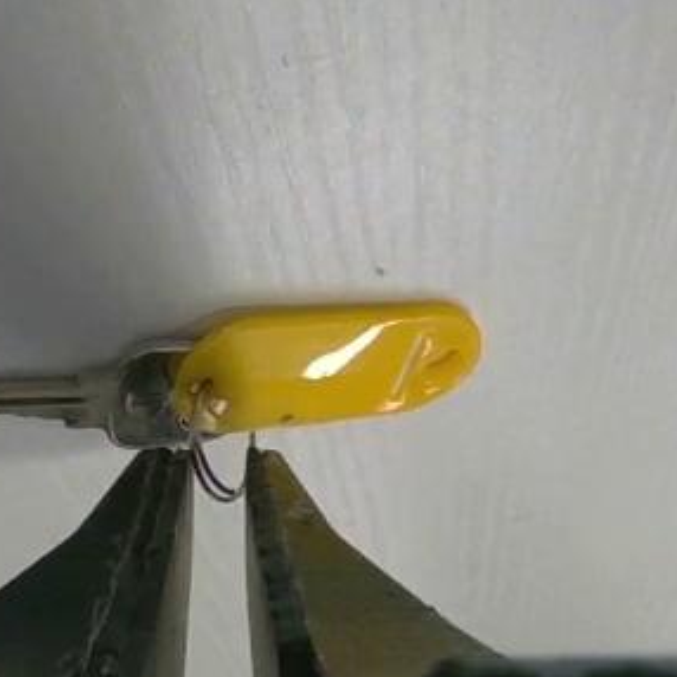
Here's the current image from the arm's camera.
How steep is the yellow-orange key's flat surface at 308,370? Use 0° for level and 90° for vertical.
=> 9 degrees
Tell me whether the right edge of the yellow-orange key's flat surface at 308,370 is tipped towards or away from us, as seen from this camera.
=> away from us
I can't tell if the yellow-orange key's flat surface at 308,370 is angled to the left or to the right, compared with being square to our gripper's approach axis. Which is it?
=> to the right
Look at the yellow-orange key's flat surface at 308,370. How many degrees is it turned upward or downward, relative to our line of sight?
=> downward by 42 degrees
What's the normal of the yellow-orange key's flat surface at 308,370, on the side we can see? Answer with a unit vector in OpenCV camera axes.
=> x=0.31, y=0.62, z=-0.72
